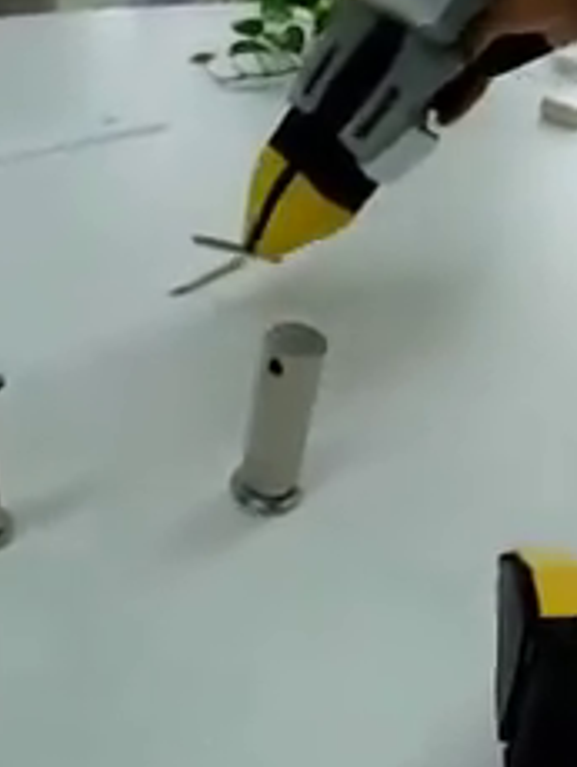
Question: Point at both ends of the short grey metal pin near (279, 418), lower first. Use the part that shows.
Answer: (261, 514) and (296, 322)

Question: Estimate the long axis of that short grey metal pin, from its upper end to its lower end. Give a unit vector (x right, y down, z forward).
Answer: x=-0.14, y=0.79, z=0.59

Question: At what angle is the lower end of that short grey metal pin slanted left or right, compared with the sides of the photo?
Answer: 10° left

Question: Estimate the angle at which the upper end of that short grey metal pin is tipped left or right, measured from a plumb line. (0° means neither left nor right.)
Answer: 1° left

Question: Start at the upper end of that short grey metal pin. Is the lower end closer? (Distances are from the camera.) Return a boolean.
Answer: false

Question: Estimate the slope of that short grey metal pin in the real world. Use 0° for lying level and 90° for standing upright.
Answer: 89°

